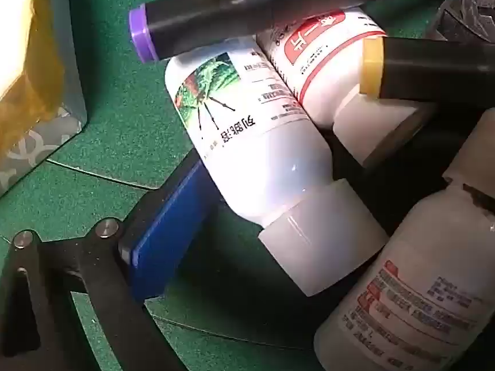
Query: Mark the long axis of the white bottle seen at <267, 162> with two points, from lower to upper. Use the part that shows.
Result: <347, 274> and <199, 42>
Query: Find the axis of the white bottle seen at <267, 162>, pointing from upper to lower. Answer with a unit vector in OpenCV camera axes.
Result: [0.51, 0.85, -0.16]
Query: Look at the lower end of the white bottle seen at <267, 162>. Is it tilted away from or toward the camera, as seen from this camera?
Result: Toward.
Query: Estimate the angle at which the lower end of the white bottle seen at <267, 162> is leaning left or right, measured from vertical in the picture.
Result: 33° right.
